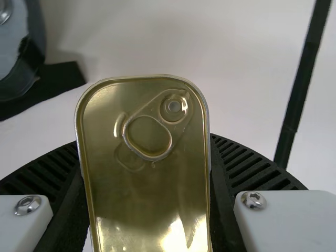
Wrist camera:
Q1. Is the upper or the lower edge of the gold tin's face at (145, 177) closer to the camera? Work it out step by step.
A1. Normal (right, down, forward): x=0.04, y=0.08, z=-1.00
Result: Upper

